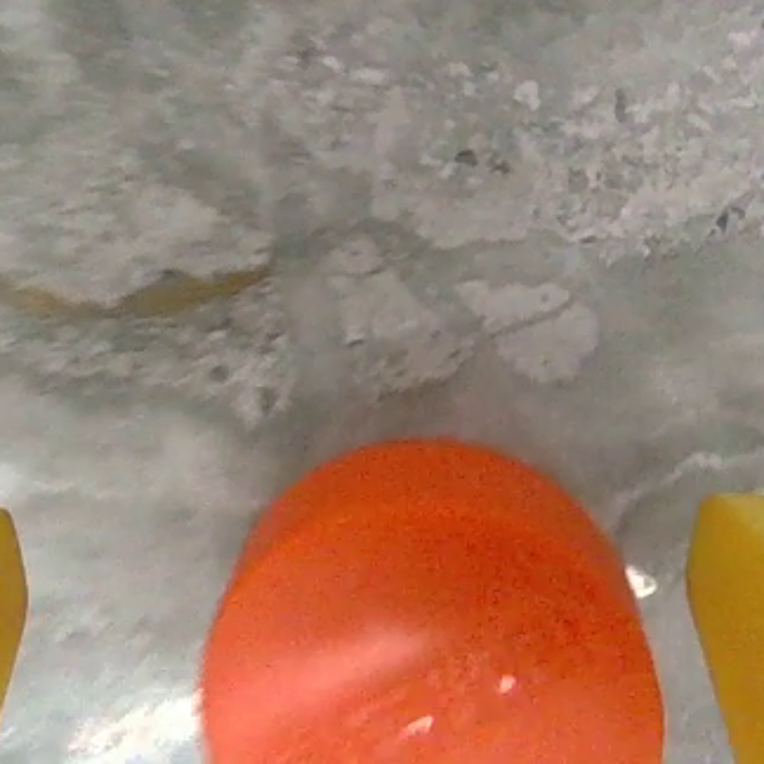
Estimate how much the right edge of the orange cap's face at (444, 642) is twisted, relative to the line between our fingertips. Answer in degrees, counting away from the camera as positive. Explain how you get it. Normal (right, down, forward): [-0.02, 0.24, -0.97]
Line between the fingertips: [1.00, -0.02, 0.03]
Result: -3
